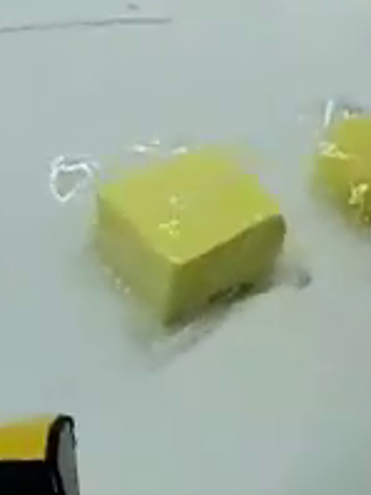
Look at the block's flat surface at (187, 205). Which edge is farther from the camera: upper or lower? The upper edge.
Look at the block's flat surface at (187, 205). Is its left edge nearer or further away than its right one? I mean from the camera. Nearer.
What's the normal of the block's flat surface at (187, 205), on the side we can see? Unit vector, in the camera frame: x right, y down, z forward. [0.14, -0.71, -0.69]
